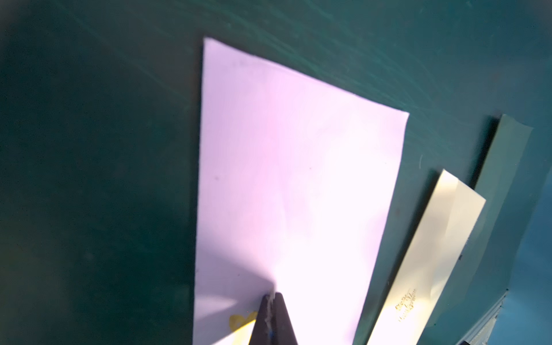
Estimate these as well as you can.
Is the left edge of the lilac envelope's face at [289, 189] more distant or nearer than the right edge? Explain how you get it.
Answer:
Normal (right, down, forward): x=0.47, y=0.20, z=-0.86
Result: Nearer
